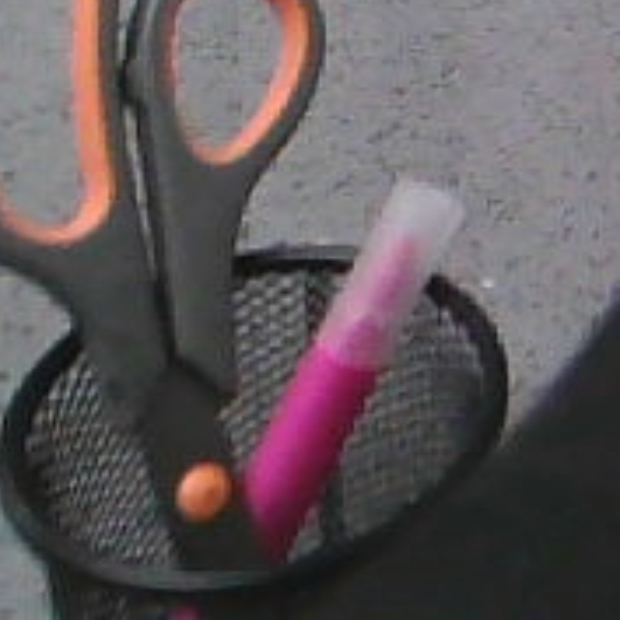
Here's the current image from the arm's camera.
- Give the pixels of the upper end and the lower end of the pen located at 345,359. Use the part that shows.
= 435,187 and 247,546
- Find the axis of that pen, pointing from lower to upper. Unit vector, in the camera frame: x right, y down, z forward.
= x=0.44, y=-0.88, z=-0.18
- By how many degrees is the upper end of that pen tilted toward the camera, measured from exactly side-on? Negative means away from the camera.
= 11
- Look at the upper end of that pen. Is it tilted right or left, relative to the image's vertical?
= Right.
